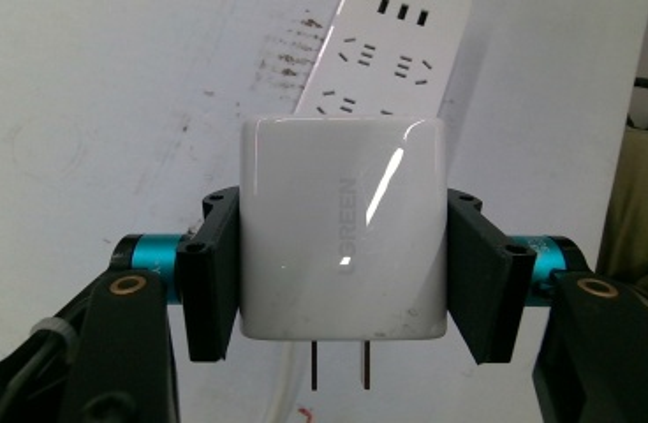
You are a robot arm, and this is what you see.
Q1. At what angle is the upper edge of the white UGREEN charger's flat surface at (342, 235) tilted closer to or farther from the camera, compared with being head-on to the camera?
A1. closer to the camera by 3°

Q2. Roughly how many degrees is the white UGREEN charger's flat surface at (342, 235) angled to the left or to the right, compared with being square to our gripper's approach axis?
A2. to the left by 1°

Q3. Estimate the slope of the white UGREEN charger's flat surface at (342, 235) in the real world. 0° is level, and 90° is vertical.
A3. 13°

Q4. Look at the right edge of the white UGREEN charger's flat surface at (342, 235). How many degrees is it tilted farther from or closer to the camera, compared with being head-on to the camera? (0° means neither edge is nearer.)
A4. farther from the camera by 5°

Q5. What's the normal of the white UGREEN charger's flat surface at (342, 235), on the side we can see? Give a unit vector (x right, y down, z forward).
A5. (0.04, -0.01, -1.00)

